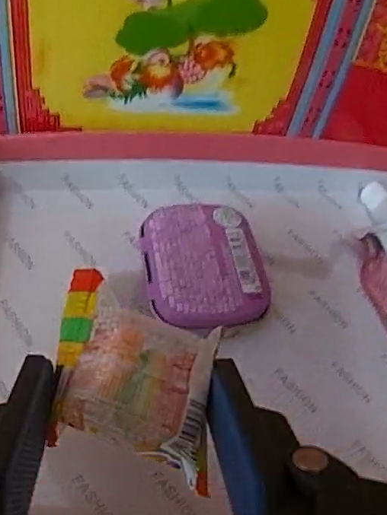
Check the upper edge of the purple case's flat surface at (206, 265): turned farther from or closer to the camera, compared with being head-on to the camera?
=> farther
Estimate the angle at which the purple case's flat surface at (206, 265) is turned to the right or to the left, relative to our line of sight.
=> right by 13 deg
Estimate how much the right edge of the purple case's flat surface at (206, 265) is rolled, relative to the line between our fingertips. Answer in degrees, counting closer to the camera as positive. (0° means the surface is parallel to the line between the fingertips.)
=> -1
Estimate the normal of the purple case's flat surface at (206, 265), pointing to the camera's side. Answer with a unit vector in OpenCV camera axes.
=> [0.16, -0.59, -0.79]
